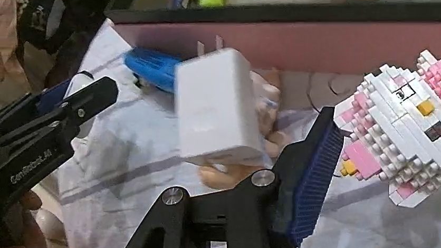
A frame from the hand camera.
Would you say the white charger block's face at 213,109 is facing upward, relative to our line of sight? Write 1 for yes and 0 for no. 1
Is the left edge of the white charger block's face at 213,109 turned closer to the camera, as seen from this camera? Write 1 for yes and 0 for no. 0
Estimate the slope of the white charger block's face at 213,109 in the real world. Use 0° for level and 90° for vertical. 10°
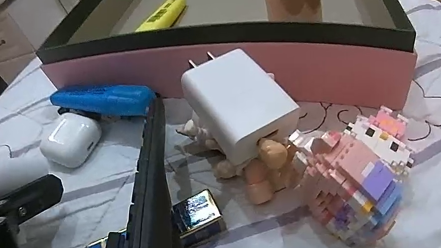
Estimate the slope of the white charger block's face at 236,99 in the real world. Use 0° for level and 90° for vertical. 10°
